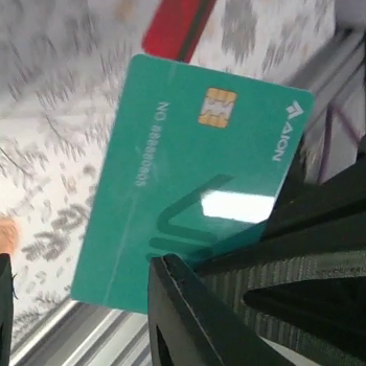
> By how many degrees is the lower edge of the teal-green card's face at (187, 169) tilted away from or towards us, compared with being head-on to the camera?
away by 25°
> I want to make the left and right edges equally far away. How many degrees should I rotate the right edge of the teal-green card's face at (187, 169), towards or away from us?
turn it towards us by 18°
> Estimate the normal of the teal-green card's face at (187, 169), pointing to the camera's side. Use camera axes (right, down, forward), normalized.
[0.28, 0.42, -0.86]
